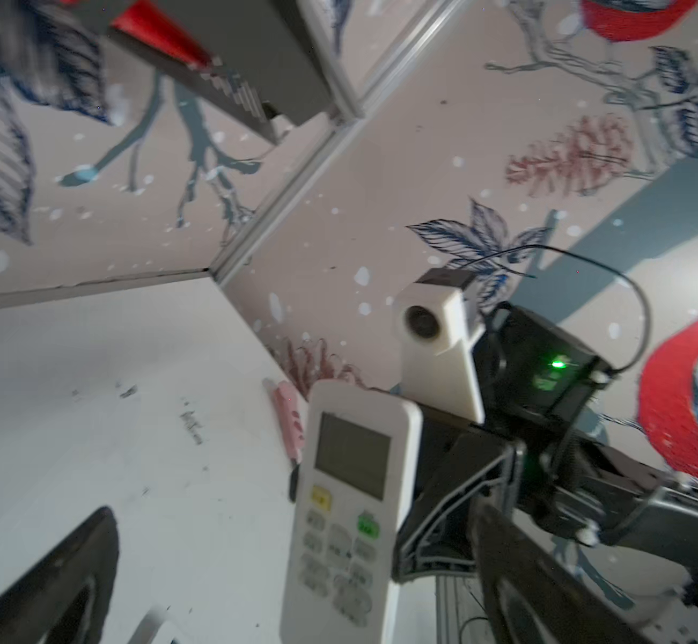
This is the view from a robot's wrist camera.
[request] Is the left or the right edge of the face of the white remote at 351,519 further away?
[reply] left
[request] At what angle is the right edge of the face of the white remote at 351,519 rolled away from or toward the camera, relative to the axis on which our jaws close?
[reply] 39° toward
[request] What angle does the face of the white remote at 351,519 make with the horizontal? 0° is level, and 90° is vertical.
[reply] 85°
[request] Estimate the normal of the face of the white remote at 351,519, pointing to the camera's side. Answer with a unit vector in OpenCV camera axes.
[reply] [-0.50, -0.06, -0.86]
